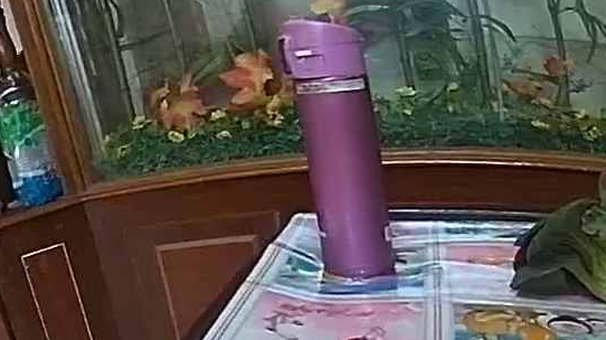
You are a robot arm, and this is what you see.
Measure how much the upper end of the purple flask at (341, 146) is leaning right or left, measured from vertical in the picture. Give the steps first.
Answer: Ends: upper (317, 16); lower (358, 278)
Result: Left by 9°.
